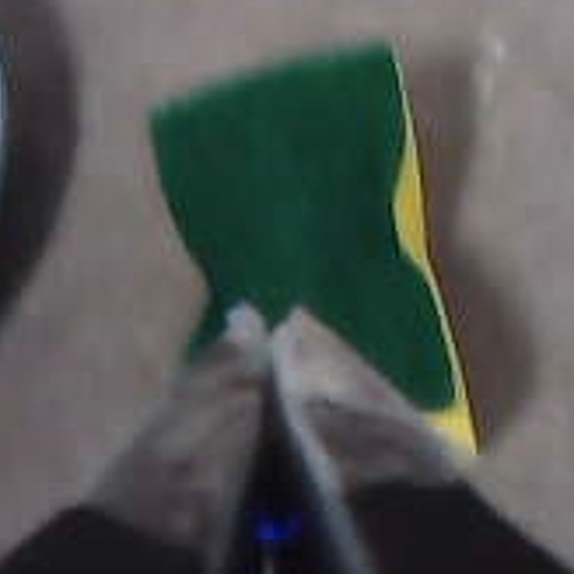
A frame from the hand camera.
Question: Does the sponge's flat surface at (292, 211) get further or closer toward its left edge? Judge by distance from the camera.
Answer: further

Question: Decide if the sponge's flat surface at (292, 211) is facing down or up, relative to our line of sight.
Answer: up

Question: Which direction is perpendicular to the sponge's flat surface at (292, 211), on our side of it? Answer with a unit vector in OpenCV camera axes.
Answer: (-0.31, -0.28, -0.91)

